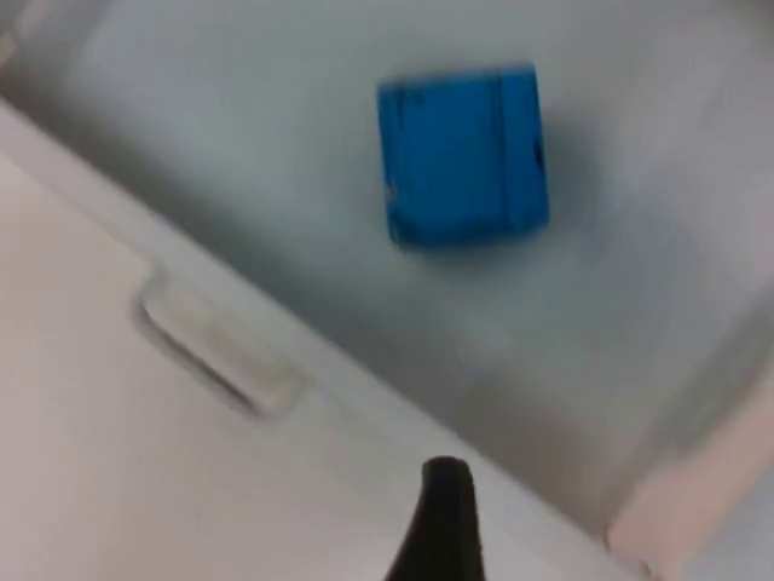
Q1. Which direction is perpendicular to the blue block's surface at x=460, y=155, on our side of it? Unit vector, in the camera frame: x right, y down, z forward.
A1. x=-0.08, y=-0.12, z=-0.99

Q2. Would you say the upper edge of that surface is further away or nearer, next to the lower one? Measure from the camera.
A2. further away

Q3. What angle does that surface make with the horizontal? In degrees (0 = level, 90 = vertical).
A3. 4°

